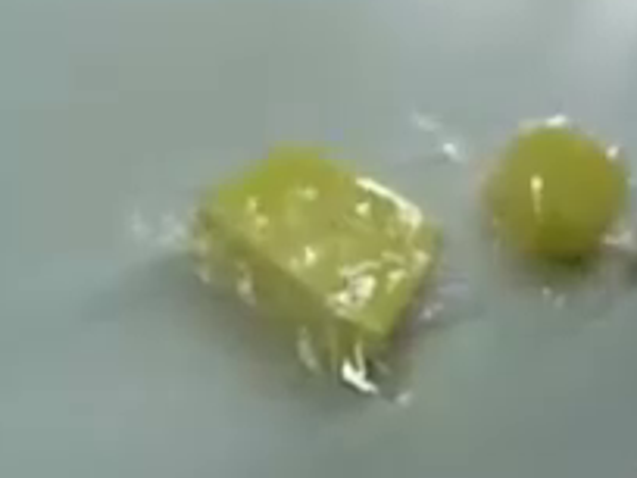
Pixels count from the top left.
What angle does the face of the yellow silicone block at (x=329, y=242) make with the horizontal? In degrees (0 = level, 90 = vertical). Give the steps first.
Normal (right, down, forward): [0.32, -0.58, -0.75]
Up: [0.30, -0.62, -0.73]
Result: 2°
